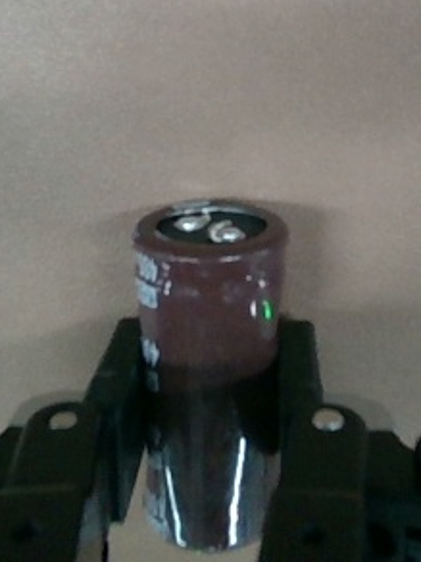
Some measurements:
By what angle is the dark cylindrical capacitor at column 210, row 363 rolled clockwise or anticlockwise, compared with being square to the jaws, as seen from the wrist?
clockwise by 3 degrees
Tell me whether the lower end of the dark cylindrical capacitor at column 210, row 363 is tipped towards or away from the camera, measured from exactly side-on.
away
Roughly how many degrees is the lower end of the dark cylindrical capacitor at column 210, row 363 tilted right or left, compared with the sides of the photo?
left by 1 degree
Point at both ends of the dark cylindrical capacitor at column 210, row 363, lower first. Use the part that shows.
column 208, row 549 and column 213, row 201
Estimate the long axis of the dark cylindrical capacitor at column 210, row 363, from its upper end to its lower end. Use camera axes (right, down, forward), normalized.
(-0.01, 0.93, 0.37)
